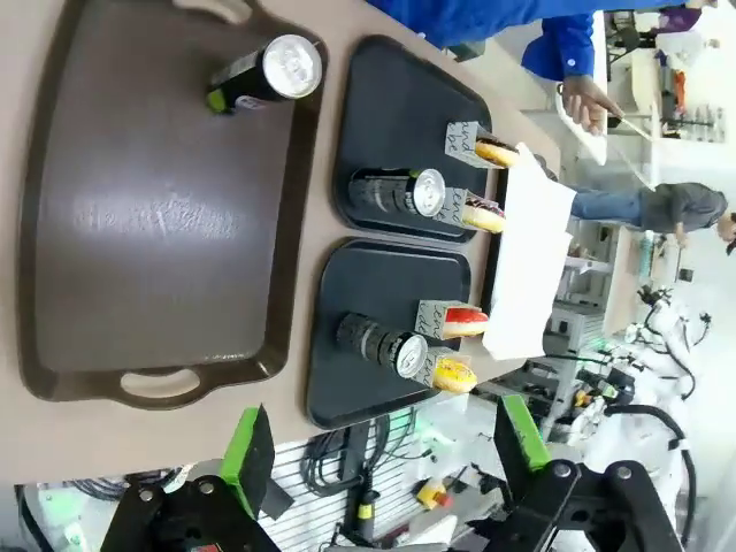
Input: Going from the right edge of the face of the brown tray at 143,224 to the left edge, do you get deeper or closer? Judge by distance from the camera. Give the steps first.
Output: Normal (right, down, forward): x=0.69, y=0.17, z=-0.70
Result: closer
